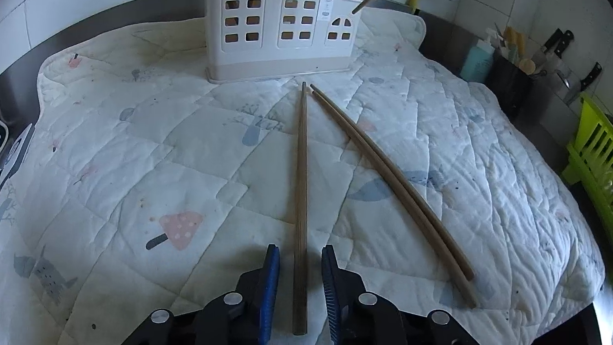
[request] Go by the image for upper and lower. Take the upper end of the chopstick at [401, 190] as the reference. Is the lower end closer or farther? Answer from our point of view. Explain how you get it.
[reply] Ends: lower [476, 305]; upper [310, 85]
Axis, upper to lower (right, down, forward): (0.41, 0.70, -0.58)
Result: closer
